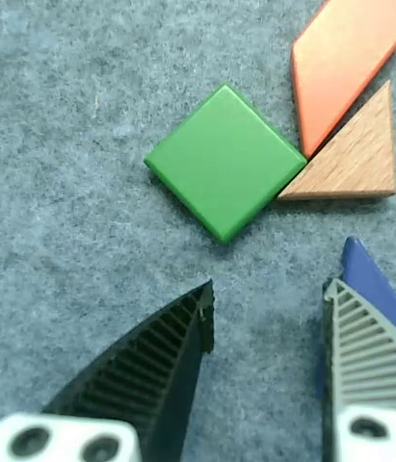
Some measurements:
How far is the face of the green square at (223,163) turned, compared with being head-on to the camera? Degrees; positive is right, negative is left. -4
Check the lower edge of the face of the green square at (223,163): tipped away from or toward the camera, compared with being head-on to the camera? toward
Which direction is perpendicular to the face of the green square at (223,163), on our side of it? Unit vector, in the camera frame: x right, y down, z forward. [-0.12, -0.10, -0.99]
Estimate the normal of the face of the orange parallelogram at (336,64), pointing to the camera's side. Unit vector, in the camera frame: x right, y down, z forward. [-0.14, -0.06, -0.99]
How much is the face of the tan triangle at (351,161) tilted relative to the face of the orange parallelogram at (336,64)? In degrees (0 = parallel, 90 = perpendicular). 3°
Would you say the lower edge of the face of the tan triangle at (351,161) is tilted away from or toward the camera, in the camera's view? toward
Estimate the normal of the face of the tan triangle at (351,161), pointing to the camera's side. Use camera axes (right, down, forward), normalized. [-0.11, -0.11, -0.99]
